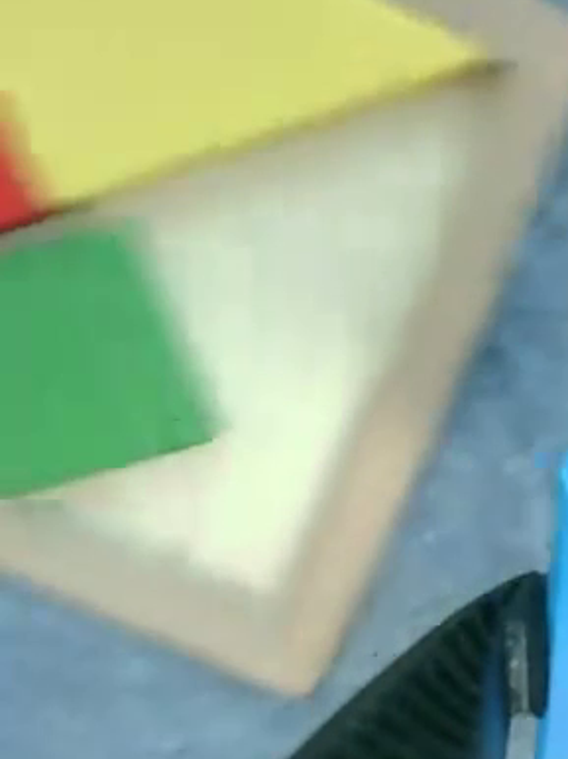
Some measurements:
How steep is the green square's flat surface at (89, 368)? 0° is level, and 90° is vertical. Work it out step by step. Normal (right, down, forward): x=-0.37, y=0.18, z=-0.91
Up: x=-0.35, y=0.20, z=-0.92
Result: 2°
